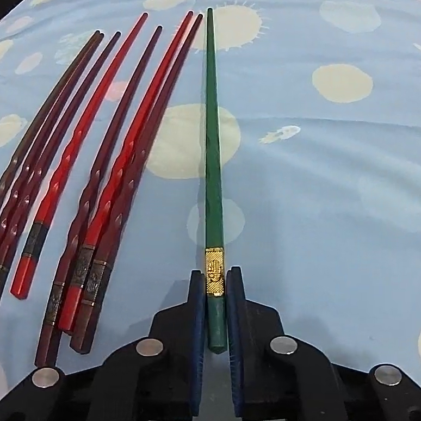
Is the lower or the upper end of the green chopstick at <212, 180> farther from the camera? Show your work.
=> Ends: lower <216, 353>; upper <209, 8>
Axis, upper to lower (right, down, forward): x=0.01, y=0.86, z=-0.52
Result: Upper.
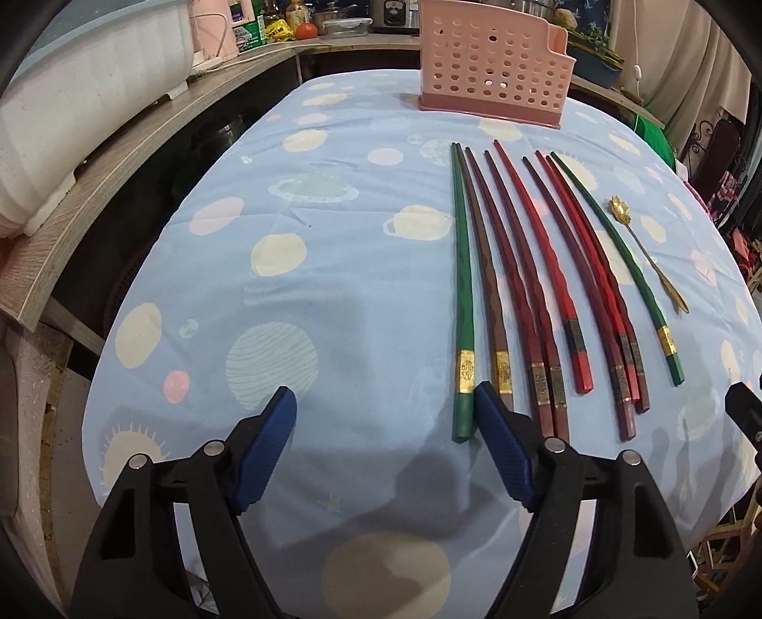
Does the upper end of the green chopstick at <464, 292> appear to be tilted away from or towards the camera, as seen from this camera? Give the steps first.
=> Ends: upper <453, 142>; lower <461, 442>
Axis, lower to upper (right, down, forward): x=0.14, y=-0.85, z=0.51
Result: Away.
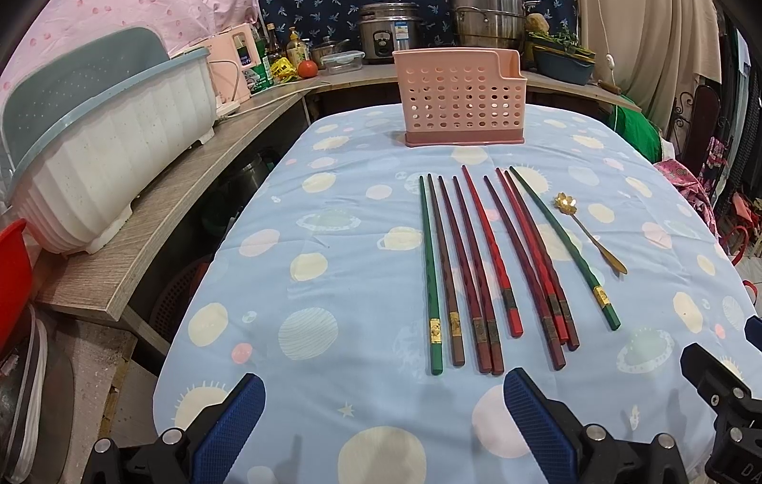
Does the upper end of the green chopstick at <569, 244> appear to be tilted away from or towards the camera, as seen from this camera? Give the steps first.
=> Ends: upper <510, 166>; lower <617, 329>
Axis, lower to upper (right, down, forward): x=-0.06, y=-0.65, z=0.76
Result: Away.
